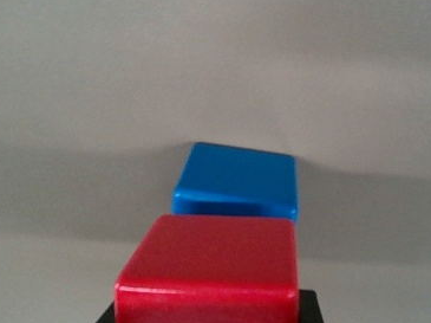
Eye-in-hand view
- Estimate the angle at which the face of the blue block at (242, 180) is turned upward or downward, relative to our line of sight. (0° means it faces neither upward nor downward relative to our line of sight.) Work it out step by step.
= Normal (right, down, forward): (0.08, -0.87, -0.49)
Result: 59° up
